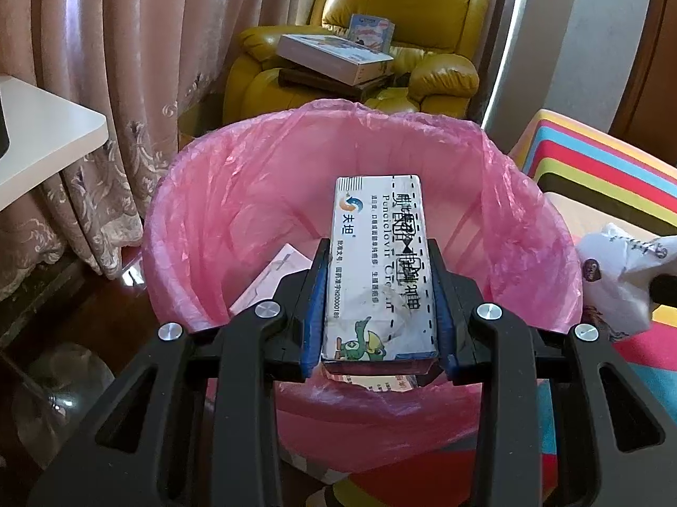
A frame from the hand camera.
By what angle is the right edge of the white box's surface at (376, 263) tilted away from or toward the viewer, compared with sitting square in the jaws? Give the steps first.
Normal (right, down, forward): x=-0.10, y=-0.50, z=-0.86
Line between the fingertips: x=0.99, y=0.02, z=-0.10
Result: Toward the viewer by 1°.
